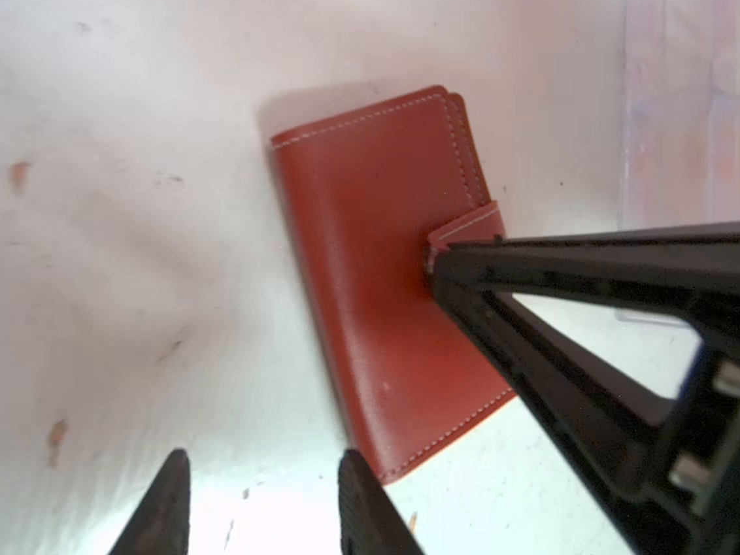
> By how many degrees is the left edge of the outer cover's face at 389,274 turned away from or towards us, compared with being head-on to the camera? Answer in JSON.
{"direction": "towards", "degrees": 35}
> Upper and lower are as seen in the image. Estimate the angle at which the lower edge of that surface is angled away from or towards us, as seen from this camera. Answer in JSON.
{"direction": "away", "degrees": 3}
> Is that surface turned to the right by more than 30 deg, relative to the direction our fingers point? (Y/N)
N
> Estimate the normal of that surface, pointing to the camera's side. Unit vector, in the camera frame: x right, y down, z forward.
(0.54, 0.04, -0.84)
